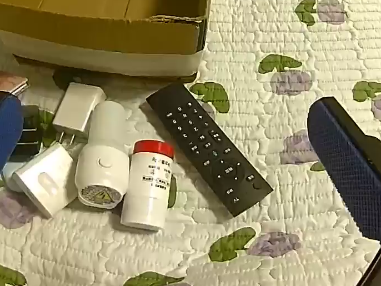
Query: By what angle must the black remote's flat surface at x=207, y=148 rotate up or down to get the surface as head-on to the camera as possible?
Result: turn it 28° down
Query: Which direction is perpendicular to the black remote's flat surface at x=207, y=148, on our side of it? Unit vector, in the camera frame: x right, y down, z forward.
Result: (0.01, -0.48, -0.88)
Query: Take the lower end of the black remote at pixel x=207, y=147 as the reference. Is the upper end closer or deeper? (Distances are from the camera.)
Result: deeper
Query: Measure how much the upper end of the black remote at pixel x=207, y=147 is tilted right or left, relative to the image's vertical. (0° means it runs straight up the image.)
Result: 38° left
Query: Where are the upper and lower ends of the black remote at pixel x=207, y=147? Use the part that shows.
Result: x=162, y=86 and x=254, y=205
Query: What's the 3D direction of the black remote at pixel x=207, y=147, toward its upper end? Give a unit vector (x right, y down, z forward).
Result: (-0.53, -0.74, 0.40)
